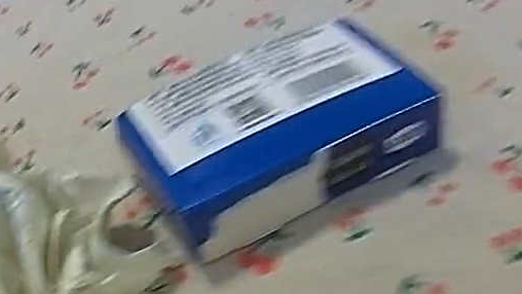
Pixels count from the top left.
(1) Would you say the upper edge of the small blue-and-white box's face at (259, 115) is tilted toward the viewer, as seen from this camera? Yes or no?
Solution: no
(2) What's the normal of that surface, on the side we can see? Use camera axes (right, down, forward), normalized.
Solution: x=-0.15, y=-0.71, z=-0.69
